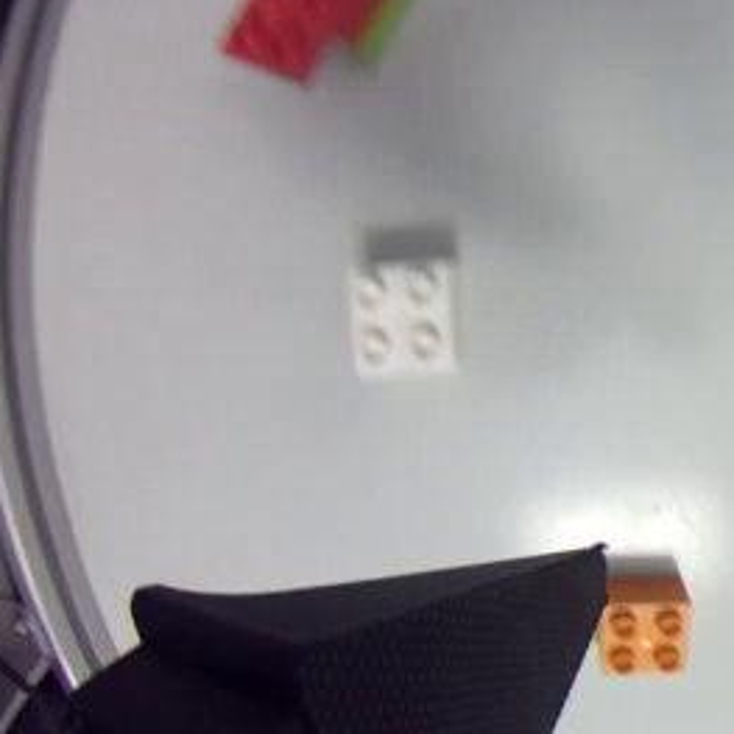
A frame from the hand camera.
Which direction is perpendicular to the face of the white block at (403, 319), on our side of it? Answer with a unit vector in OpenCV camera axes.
(-0.28, 0.18, -0.94)
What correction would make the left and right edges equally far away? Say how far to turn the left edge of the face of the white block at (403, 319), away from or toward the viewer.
turn it 13° toward the viewer
